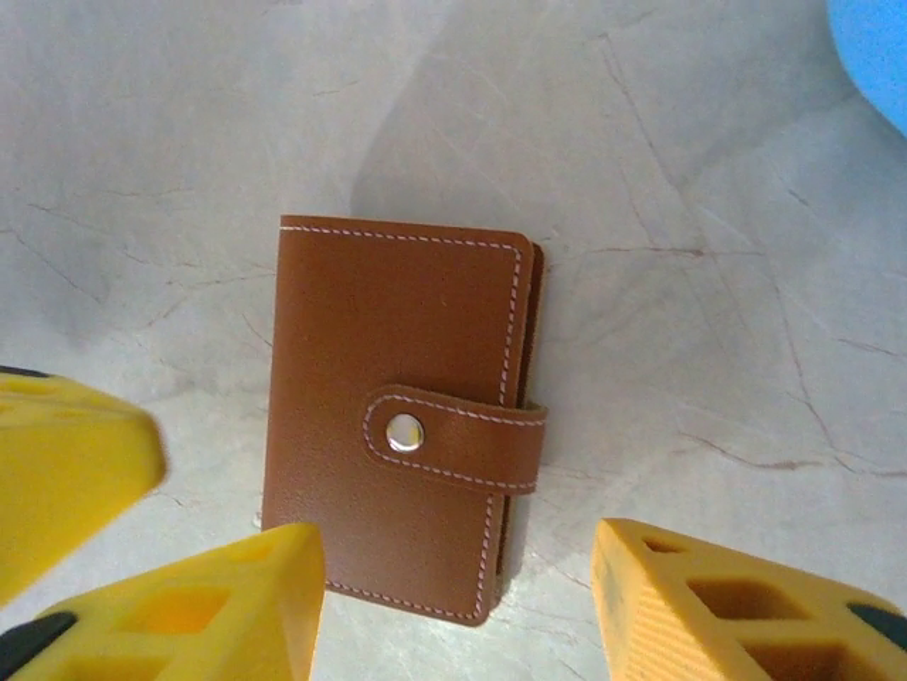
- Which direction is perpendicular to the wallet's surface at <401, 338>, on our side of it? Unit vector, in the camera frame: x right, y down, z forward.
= [-0.27, 0.09, -0.96]
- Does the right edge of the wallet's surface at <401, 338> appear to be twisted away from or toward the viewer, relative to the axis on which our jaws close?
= Toward.
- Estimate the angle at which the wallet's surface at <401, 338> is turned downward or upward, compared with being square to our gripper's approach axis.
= Up by 21°.
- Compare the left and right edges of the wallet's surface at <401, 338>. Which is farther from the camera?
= Left.
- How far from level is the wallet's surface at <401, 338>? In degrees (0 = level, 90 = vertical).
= 6°.
